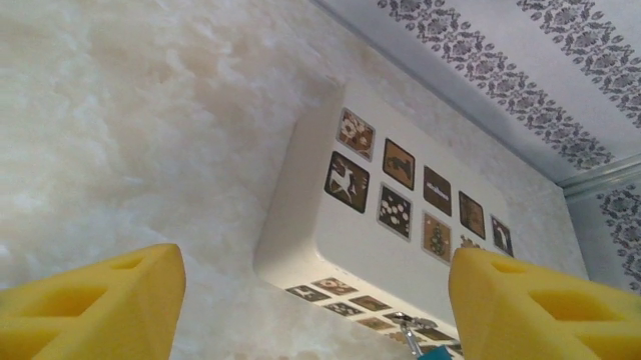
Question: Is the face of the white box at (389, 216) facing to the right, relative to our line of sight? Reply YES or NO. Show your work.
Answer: Normal (right, down, forward): [0.61, -0.34, -0.72]
Result: YES

